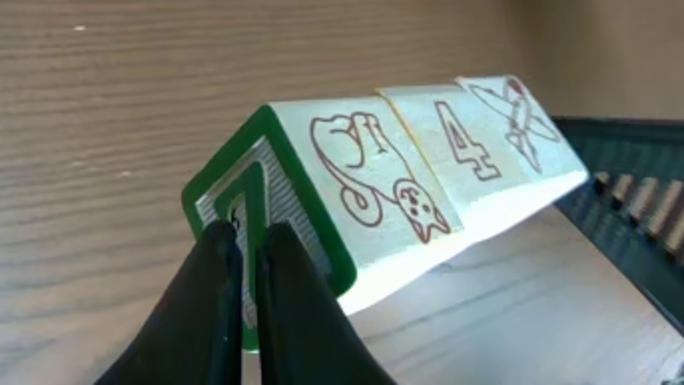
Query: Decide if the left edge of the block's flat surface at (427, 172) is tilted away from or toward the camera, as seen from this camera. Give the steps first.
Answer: Normal (right, down, forward): (0.60, -0.48, -0.64)
Result: Toward the camera
